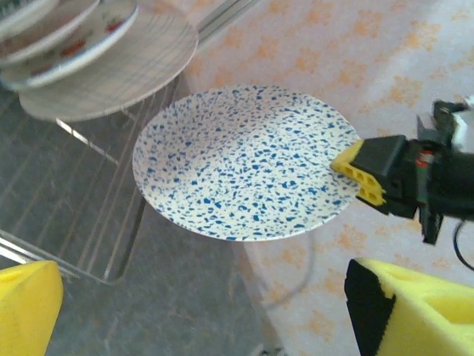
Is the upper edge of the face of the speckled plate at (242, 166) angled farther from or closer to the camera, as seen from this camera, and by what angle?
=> 46 degrees farther.
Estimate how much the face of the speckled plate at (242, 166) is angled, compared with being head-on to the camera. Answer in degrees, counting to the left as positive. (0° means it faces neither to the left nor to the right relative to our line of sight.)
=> 1
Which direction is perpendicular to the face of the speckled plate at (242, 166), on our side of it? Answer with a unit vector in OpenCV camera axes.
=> [-0.02, -0.69, -0.72]
